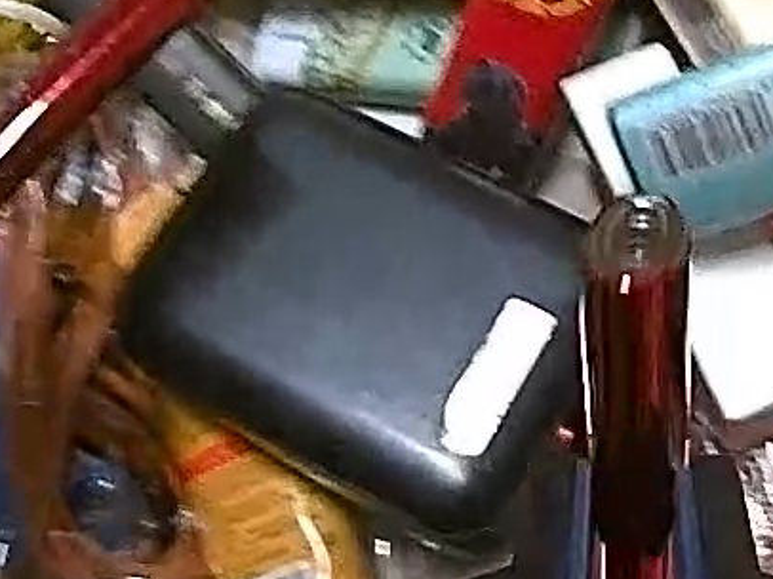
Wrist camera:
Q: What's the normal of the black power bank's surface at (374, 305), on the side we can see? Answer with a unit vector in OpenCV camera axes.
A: x=-0.23, y=-0.33, z=-0.91
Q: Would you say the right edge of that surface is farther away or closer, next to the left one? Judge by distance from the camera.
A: Closer.
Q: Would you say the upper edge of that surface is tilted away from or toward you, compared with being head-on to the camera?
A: Away.
